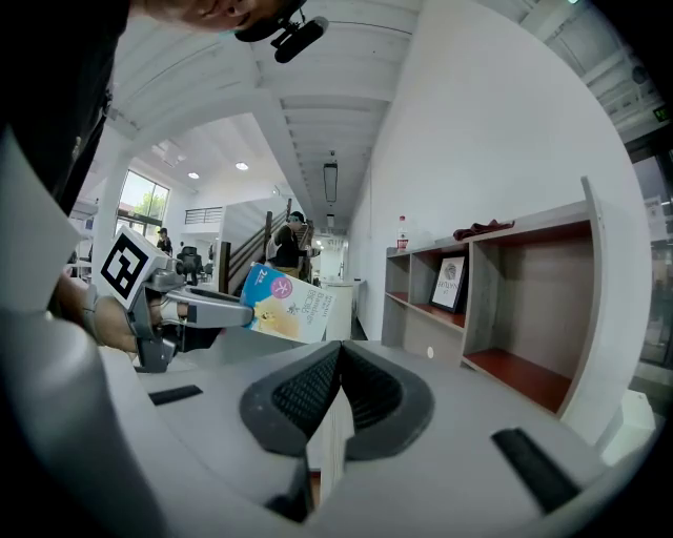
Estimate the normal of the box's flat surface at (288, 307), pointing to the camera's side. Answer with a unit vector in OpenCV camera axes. (0.38, -0.10, -0.92)
